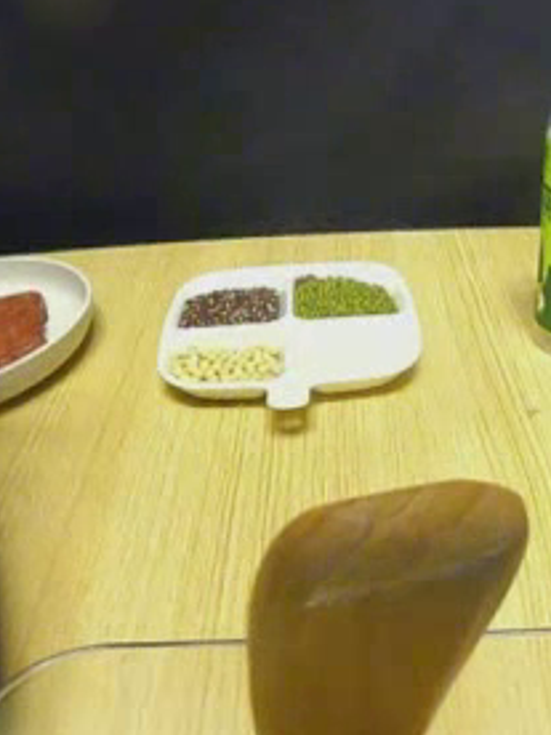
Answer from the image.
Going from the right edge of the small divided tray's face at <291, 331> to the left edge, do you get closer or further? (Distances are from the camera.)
Further
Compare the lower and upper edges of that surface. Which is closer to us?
Lower
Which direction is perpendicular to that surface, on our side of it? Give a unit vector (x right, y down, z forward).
x=-0.12, y=-0.83, z=-0.54
